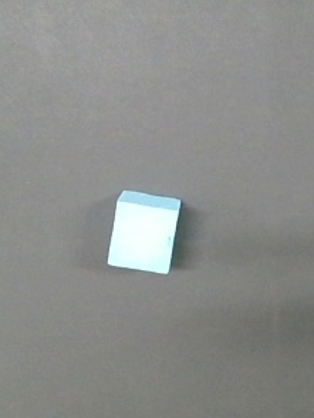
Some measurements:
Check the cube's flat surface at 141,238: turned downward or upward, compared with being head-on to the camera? down
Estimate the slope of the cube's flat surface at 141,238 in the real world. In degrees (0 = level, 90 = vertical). 3 degrees
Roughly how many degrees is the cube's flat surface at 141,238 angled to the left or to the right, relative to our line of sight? left by 7 degrees
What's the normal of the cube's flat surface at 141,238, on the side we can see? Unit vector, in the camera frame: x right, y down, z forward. [-0.10, 0.14, -0.99]
